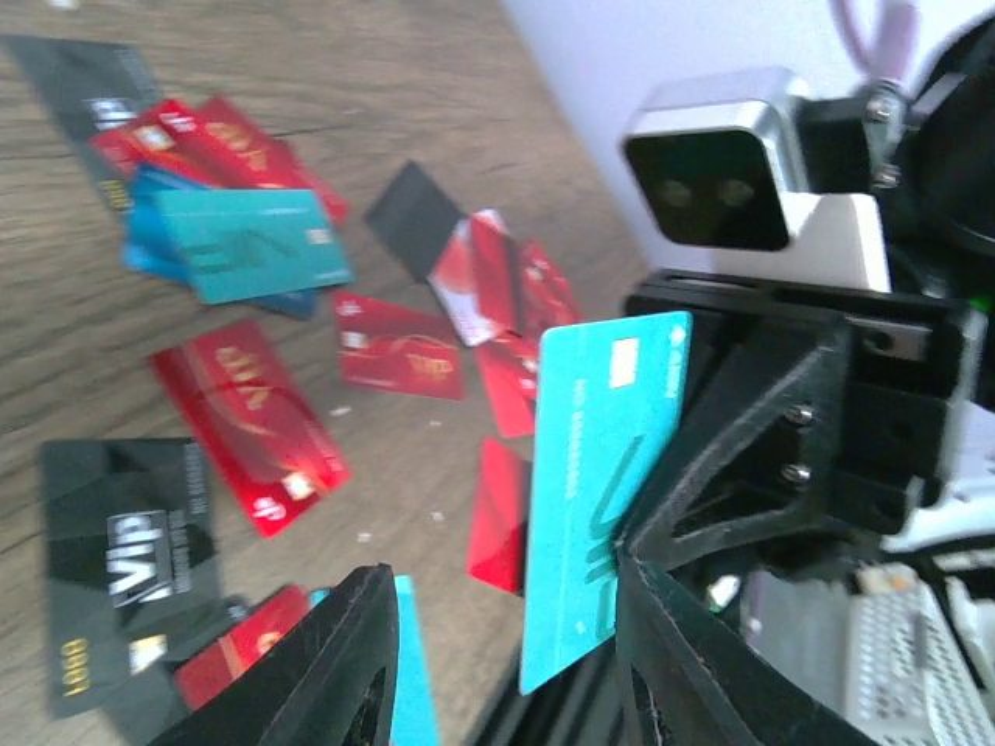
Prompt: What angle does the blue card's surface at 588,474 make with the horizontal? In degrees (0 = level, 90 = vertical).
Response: 33 deg.

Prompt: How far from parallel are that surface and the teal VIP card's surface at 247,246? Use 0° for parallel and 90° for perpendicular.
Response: 32 deg.

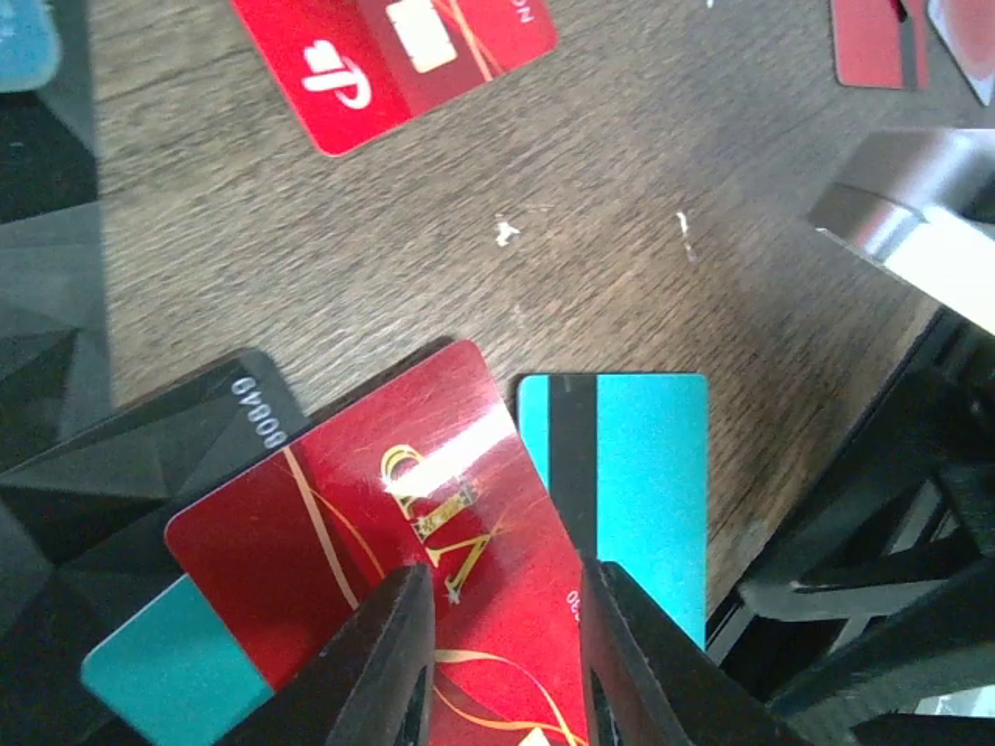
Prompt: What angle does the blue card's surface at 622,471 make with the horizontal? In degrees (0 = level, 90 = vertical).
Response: 1 deg.

